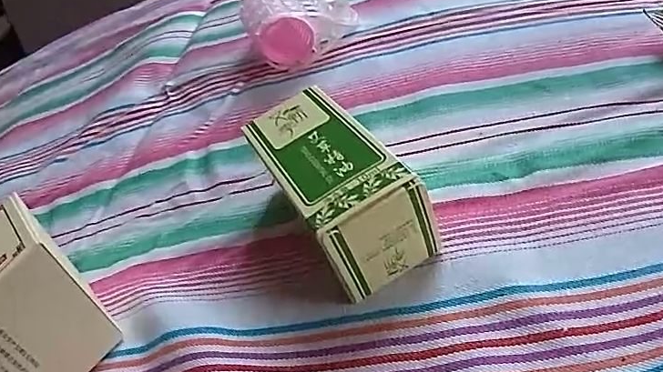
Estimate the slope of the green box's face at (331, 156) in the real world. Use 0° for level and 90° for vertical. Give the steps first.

Normal (right, down, forward): [-0.35, -0.70, -0.62]
Up: [-0.31, -0.73, -0.61]
Result: 3 deg

